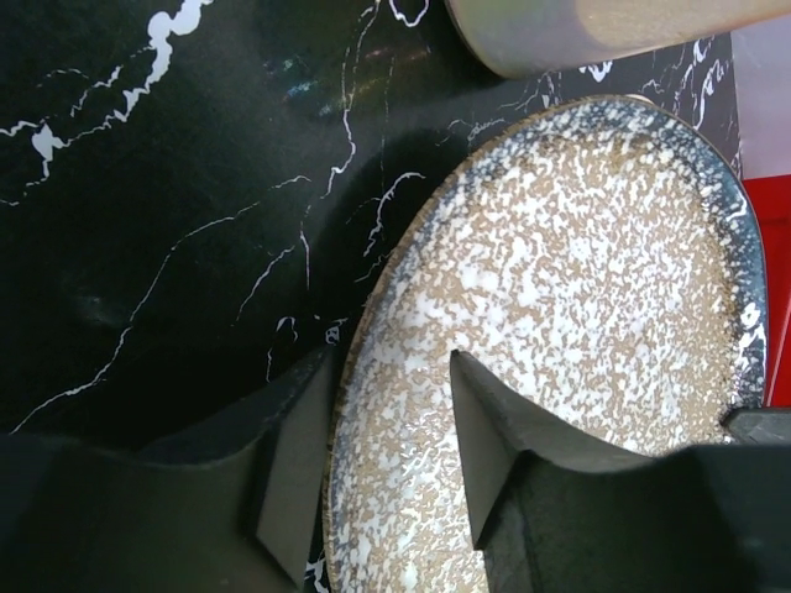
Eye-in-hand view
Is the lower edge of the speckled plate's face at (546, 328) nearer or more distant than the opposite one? More distant.
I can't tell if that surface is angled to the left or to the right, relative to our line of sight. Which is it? Right.
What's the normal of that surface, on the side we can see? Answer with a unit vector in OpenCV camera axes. [0.51, 0.14, -0.85]
